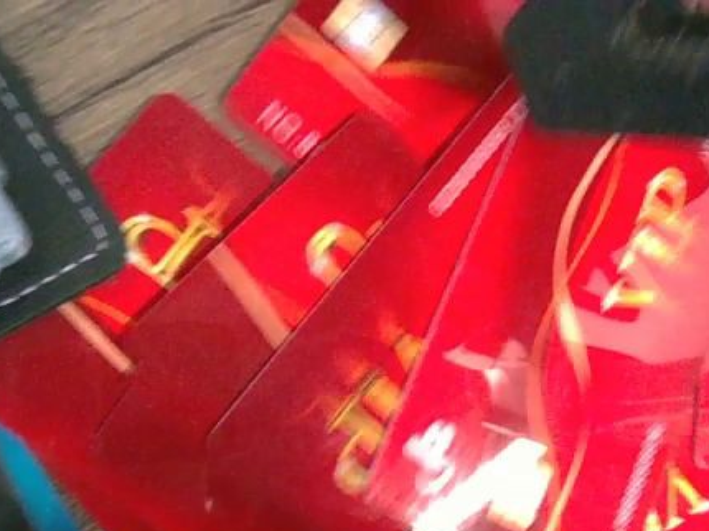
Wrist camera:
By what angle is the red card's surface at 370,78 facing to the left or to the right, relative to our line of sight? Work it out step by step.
Normal (right, down, forward): (0.24, -0.21, -0.95)
Result: 17 deg right.

